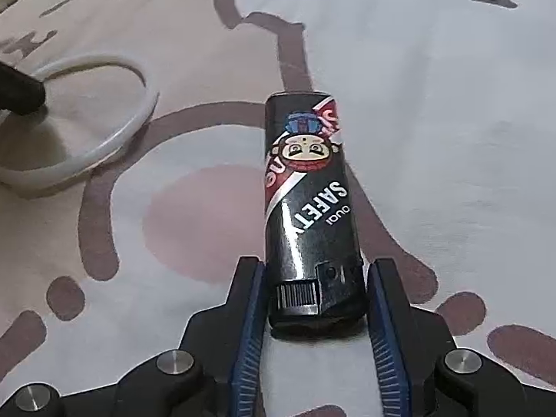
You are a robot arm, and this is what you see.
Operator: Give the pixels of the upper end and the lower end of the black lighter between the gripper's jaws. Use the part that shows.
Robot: (307, 91) and (317, 337)
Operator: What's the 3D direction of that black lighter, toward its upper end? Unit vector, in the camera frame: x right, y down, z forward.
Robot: [0.01, -0.79, 0.61]
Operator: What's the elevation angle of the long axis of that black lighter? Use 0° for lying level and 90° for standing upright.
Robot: 1 deg.
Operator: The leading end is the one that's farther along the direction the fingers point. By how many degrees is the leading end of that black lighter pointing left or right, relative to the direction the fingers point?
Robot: 3 deg left.
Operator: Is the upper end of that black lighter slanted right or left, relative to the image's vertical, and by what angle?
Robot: 3 deg left.
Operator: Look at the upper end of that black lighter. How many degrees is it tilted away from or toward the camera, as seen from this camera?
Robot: 40 deg away from the camera.
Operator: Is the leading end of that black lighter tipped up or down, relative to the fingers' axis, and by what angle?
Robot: 31 deg up.
